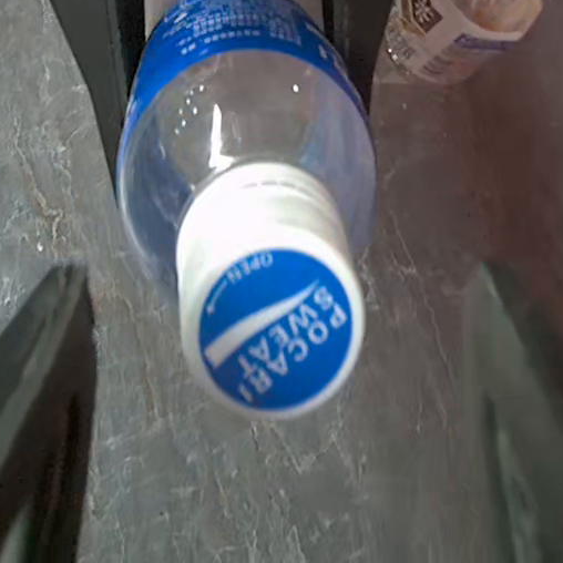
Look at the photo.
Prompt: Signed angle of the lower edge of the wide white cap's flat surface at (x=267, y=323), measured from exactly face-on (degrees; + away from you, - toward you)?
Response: 35

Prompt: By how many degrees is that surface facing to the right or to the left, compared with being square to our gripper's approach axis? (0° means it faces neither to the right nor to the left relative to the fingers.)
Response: To the right by 1°

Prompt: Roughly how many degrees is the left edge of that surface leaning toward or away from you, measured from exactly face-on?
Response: Toward me by 1°

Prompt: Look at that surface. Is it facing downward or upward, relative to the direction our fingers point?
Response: Upward

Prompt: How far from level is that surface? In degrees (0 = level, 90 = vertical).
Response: 40°

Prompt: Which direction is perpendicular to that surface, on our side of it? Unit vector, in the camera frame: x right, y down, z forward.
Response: (0.02, 0.54, -0.84)

